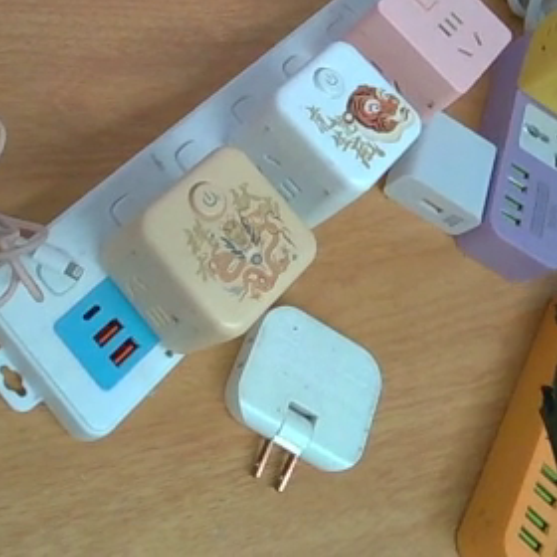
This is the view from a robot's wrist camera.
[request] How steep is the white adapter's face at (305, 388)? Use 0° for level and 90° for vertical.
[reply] 2 deg
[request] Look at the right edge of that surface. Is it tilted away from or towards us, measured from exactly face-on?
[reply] Away
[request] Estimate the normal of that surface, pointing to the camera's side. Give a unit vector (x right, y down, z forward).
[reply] [0.42, -0.24, -0.88]
